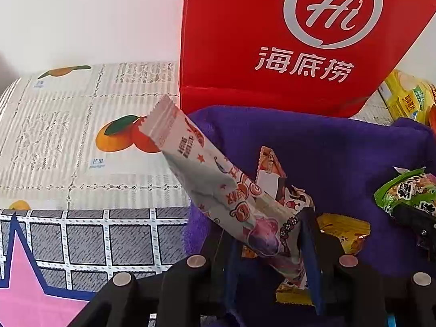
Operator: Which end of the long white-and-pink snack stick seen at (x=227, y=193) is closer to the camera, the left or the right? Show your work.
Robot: Ends: right (x=312, y=269); left (x=148, y=110)
Axis, left to right (right, down, forward): (0.66, 0.69, 0.30)
Result: the left end
